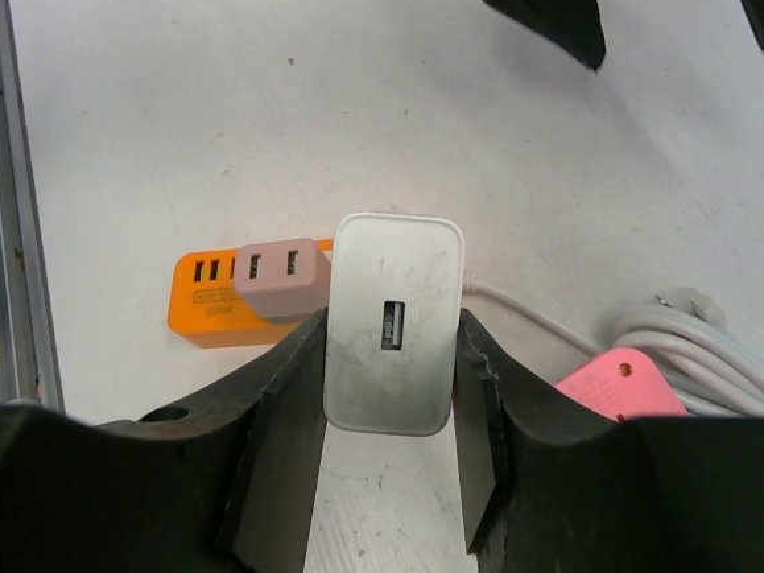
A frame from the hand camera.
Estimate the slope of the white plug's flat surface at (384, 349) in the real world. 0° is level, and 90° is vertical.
27°

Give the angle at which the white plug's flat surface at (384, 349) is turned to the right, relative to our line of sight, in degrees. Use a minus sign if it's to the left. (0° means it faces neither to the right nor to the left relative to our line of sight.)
-1

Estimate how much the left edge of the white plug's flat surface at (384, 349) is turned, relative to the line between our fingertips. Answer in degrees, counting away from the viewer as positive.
-2

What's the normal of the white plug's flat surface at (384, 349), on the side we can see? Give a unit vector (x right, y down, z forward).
[-0.02, 0.07, -1.00]

